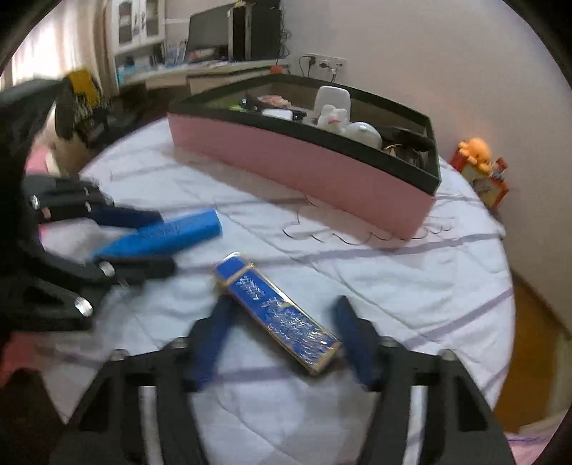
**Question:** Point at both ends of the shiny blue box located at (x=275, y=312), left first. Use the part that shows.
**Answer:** (x=223, y=259) and (x=330, y=361)

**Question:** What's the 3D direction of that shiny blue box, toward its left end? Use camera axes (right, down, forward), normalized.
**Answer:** x=-0.71, y=-0.55, z=0.44

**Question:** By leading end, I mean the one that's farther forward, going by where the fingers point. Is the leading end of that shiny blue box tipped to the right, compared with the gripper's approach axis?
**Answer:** No.

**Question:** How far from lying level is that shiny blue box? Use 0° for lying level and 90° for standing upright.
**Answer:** 1°.

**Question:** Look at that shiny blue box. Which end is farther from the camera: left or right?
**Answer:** The left end.

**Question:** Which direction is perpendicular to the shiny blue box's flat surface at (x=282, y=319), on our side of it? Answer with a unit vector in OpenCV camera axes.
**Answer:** x=0.04, y=-0.65, z=-0.76

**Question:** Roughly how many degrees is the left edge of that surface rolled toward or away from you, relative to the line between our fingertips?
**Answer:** 1° toward me.

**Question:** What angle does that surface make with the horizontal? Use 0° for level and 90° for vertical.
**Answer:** 1°.

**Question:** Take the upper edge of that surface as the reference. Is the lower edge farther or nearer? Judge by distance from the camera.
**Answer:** Nearer.

